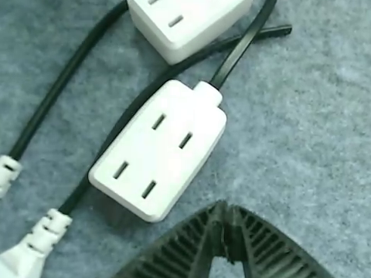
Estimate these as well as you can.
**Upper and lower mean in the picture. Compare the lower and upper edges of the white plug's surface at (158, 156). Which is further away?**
Upper

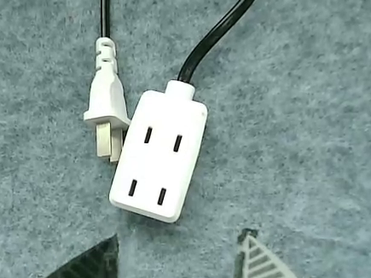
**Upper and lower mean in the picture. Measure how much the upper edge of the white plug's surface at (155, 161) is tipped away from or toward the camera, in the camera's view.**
Away by 6 degrees

